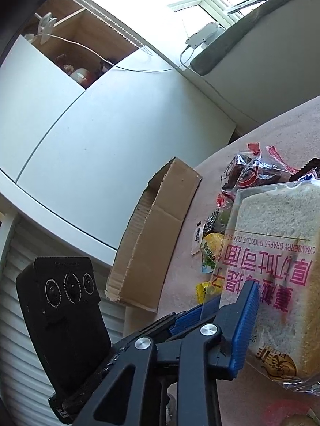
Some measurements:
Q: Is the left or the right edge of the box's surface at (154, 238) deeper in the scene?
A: right
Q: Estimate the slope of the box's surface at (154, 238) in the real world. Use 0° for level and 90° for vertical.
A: 84°
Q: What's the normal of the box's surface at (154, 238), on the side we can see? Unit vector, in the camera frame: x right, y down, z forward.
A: (0.45, -0.17, -0.88)
